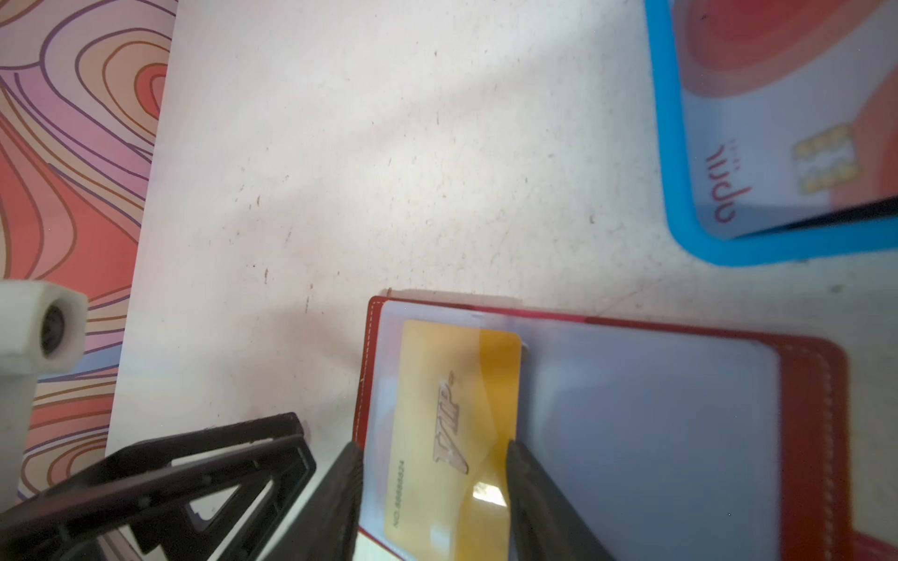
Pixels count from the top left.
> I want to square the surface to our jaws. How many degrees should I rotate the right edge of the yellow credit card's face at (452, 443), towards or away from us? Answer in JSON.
{"turn": "away", "degrees": 33}
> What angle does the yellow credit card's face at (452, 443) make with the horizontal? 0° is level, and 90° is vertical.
1 degree
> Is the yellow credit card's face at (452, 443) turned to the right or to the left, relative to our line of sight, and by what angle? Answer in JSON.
{"direction": "left", "degrees": 30}
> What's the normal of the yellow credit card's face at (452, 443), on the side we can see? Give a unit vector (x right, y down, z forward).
x=-0.49, y=-0.13, z=-0.86
